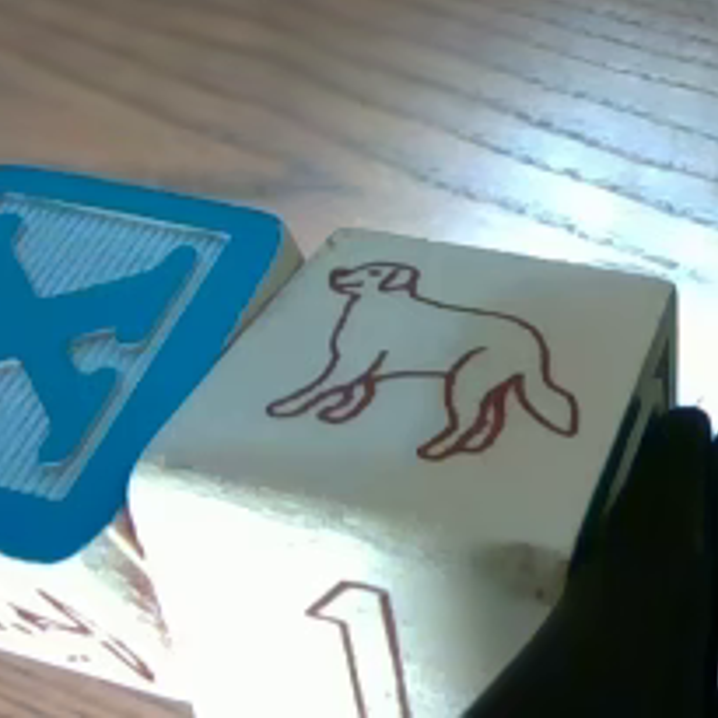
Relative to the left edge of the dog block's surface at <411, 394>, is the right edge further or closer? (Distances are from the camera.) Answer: Closer
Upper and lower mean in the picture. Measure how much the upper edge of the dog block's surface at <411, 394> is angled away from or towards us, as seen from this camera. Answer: Away from us by 46°
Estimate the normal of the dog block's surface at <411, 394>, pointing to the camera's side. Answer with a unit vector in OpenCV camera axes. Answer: [-0.15, -0.74, -0.66]
